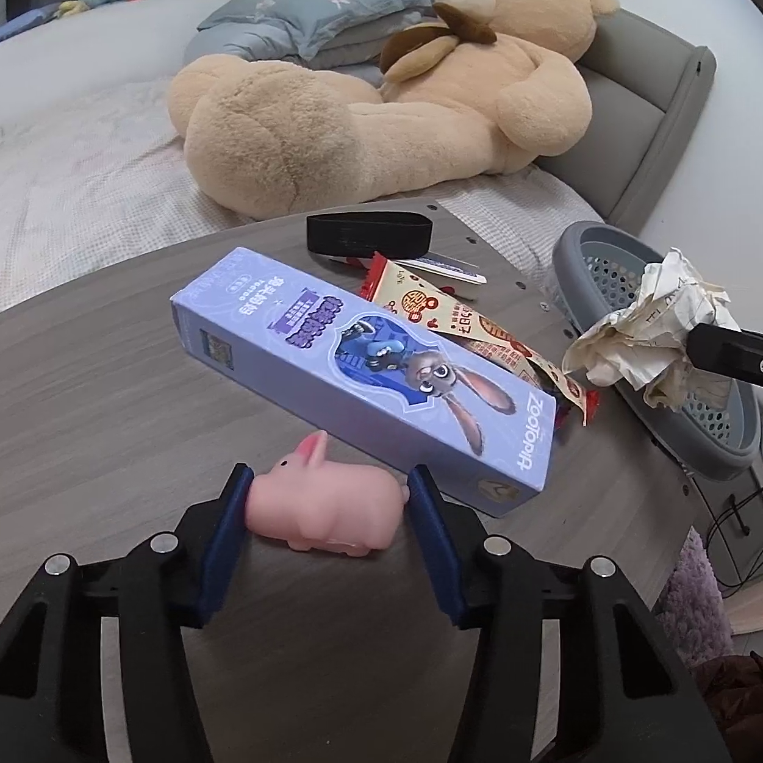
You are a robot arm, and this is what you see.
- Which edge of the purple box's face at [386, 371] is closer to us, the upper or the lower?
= the lower edge
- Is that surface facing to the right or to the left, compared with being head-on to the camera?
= to the right
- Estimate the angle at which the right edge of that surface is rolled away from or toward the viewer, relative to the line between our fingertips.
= away from the viewer by 7 degrees
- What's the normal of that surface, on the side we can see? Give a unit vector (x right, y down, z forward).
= (0.24, -0.57, -0.79)
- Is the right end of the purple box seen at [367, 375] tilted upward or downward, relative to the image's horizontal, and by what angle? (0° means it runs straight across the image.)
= downward by 28 degrees
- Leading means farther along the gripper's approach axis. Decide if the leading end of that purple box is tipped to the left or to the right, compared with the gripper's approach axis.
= to the left
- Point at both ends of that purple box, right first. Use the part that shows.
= [550, 473] and [180, 280]
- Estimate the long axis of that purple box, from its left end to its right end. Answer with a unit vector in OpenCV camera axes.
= (0.88, 0.46, -0.07)
